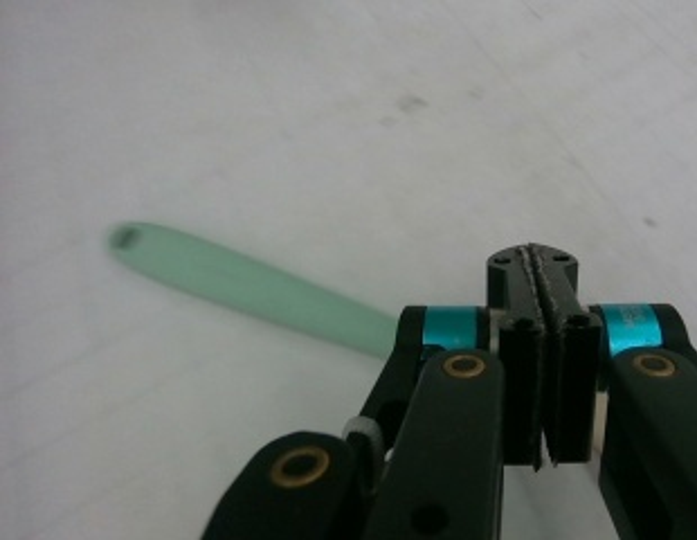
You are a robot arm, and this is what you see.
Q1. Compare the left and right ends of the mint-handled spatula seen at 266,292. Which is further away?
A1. Left.

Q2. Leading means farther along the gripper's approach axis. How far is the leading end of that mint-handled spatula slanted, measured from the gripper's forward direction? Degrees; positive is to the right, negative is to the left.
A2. -71

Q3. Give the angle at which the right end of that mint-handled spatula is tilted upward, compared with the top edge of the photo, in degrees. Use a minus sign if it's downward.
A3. -21

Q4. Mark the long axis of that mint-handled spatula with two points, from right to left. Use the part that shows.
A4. 395,340 and 111,233

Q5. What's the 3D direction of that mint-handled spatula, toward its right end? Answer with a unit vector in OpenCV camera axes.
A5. [0.84, 0.30, -0.46]

